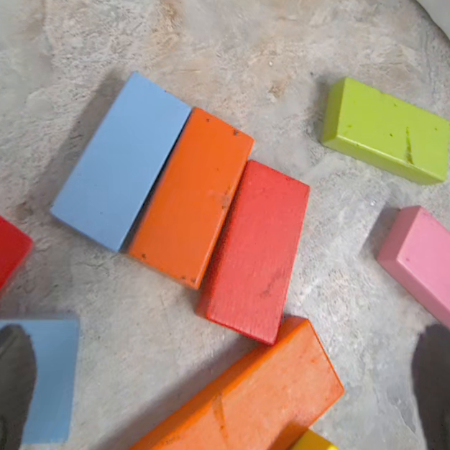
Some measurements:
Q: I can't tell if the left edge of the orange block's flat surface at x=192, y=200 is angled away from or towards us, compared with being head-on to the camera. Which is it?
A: towards us
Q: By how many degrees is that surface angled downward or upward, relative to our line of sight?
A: upward by 7°
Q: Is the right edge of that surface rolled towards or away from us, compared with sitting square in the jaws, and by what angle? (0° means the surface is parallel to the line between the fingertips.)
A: away from us by 19°
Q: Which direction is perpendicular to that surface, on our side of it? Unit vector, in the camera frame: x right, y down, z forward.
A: x=0.31, y=-0.08, z=-0.95
